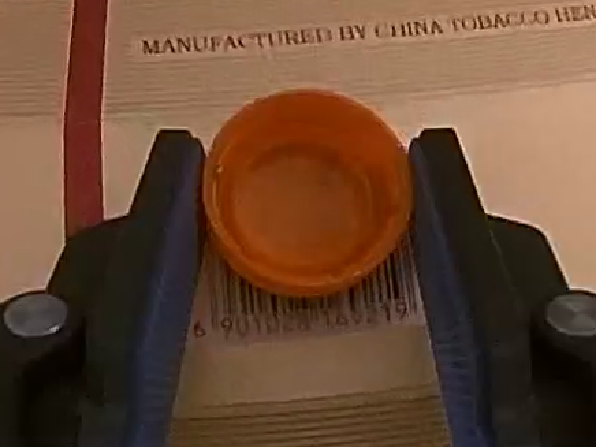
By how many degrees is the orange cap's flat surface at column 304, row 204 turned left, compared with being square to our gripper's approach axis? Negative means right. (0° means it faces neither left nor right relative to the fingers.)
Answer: 1
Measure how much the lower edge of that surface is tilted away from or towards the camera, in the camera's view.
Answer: away from the camera by 6°
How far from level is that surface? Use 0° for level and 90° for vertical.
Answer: 25°
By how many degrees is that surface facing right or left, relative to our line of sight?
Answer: left by 1°
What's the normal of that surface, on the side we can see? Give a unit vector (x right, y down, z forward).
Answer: x=-0.02, y=0.13, z=-0.99
